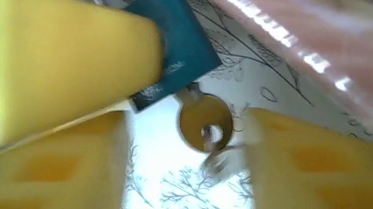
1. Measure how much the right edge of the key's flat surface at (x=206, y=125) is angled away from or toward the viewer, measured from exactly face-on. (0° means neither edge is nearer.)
Toward by 2°
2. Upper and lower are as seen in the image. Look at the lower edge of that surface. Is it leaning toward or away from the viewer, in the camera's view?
Away
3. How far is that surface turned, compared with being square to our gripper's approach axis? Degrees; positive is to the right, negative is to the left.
-6
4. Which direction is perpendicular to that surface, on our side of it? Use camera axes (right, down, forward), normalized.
x=-0.09, y=0.43, z=-0.90
